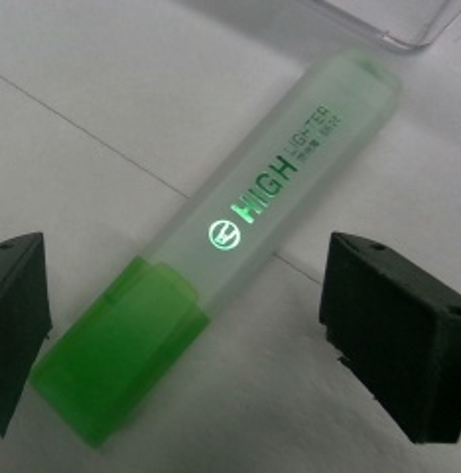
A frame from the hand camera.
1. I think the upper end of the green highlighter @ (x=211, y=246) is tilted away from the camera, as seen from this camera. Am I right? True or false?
True
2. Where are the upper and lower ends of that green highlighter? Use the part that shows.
(x=371, y=59) and (x=63, y=418)
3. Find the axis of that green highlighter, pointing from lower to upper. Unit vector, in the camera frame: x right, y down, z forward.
x=0.61, y=-0.73, z=0.29
